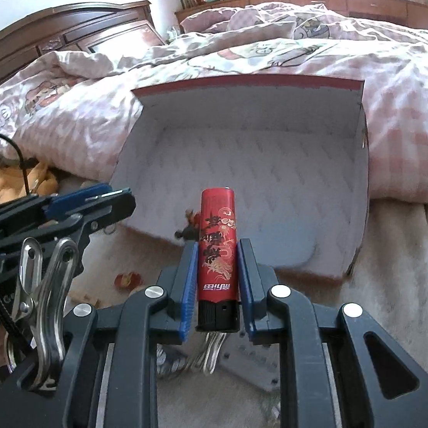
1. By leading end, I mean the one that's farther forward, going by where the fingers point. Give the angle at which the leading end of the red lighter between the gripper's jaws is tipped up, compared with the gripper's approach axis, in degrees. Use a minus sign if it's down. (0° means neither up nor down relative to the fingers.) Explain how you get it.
Ends: upper x=217, y=188; lower x=218, y=332
Axis, lower to upper (right, down, forward): [0.00, -0.82, 0.57]
Fingers: [0.02, -0.37, 0.93]
Result: 34
